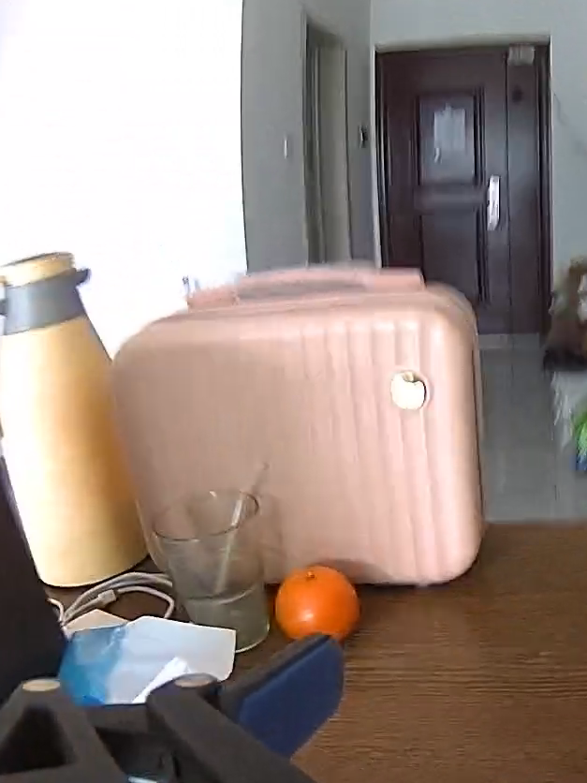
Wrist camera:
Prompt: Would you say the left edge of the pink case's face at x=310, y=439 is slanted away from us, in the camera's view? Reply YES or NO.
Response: YES

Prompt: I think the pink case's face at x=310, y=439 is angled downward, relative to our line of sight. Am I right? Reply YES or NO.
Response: YES

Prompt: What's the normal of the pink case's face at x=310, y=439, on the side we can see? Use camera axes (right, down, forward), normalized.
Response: [-0.26, 0.28, -0.93]

